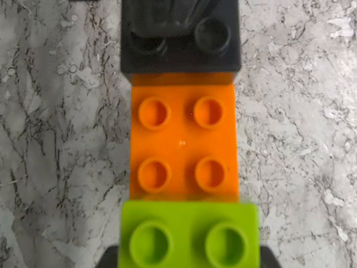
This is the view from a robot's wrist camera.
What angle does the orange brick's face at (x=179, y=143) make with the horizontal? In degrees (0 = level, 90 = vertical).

2°

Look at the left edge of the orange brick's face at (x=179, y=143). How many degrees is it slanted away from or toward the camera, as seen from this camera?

Away by 1°

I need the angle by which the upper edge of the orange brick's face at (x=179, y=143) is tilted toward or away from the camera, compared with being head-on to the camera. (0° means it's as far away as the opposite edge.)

Away by 1°

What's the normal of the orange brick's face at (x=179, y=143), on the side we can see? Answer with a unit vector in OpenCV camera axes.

x=-0.02, y=-0.04, z=-1.00

